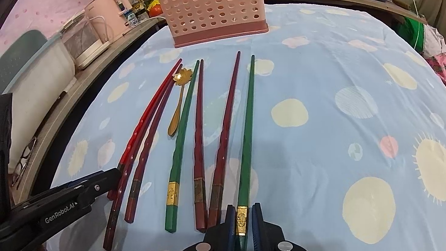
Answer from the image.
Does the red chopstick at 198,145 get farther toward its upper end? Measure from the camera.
yes
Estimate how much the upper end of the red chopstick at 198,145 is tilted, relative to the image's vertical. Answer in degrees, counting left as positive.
0
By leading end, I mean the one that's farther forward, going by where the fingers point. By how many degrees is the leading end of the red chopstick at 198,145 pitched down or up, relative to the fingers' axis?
up by 43 degrees
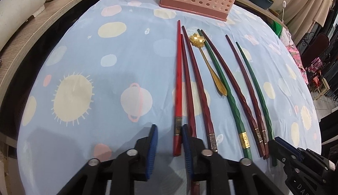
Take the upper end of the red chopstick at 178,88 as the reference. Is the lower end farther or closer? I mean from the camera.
closer
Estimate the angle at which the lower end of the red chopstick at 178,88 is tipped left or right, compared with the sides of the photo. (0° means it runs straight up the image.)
left by 1 degree
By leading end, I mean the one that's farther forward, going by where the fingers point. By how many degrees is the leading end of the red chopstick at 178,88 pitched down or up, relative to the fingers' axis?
up by 45 degrees
